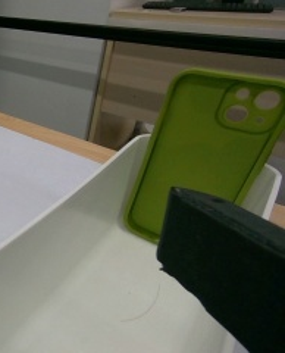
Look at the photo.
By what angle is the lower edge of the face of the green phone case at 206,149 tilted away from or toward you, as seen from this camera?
16 deg away
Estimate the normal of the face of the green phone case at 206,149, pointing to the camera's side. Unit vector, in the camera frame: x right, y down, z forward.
x=-0.25, y=0.34, z=-0.91
